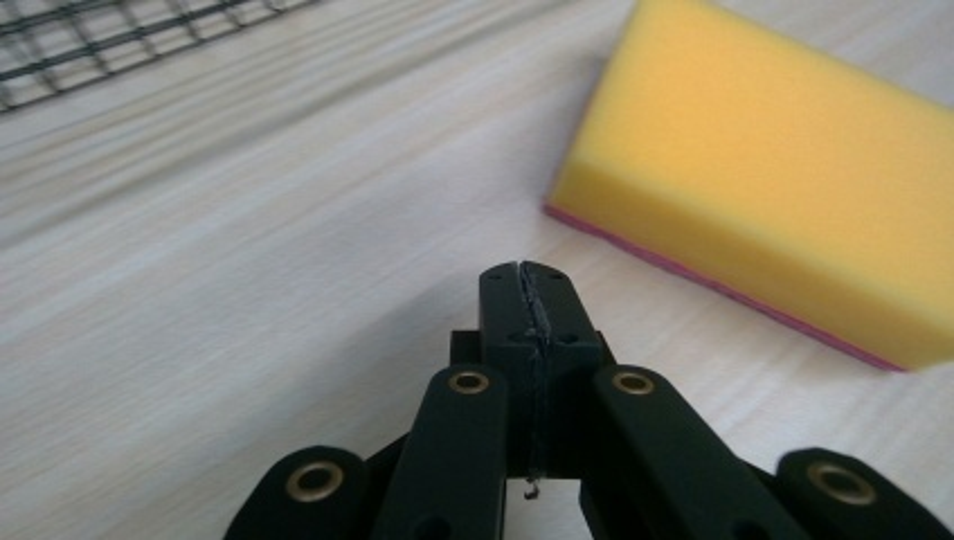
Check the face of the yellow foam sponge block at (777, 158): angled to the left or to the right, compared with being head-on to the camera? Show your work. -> Normal (right, down, forward): [0.14, -0.33, -0.93]
Result: right
